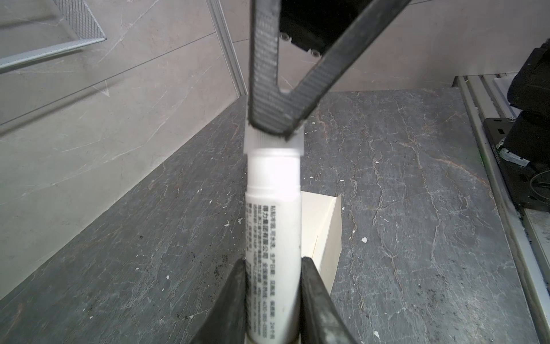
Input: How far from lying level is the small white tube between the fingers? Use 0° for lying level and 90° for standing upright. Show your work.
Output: Ends: lower (272, 343); upper (274, 123)
Axis, upper to lower (right, down, forward): (-0.01, 1.00, 0.04)
Up: (-0.23, -0.72, -0.65)
Result: 48°
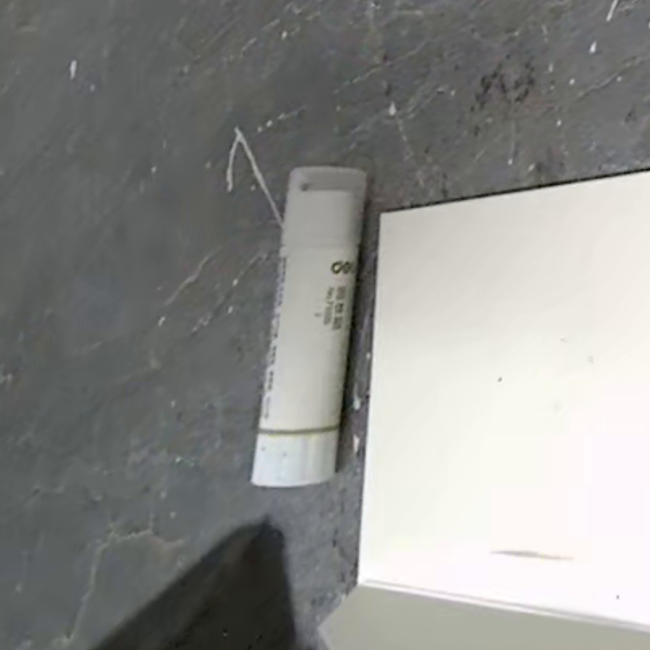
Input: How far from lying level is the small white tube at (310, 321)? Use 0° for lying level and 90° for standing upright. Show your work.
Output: Ends: upper (328, 167); lower (290, 486)
Axis, lower to upper (right, down, forward): (0.05, -1.00, -0.03)
Up: (-0.87, -0.03, -0.49)
Result: 0°
